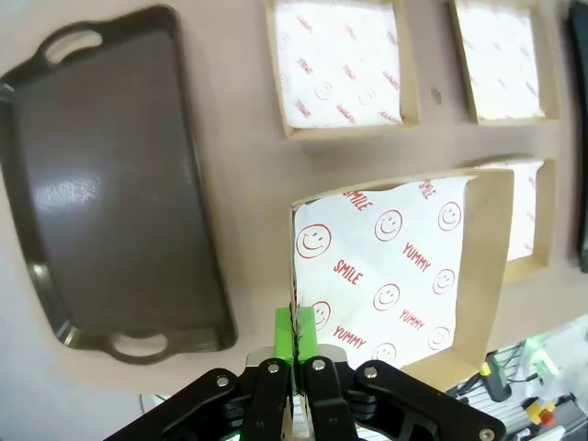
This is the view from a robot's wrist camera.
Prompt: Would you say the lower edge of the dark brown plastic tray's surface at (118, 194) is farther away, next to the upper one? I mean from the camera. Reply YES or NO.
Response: YES

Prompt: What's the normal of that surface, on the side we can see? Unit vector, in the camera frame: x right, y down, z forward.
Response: (0.00, 0.27, -0.96)

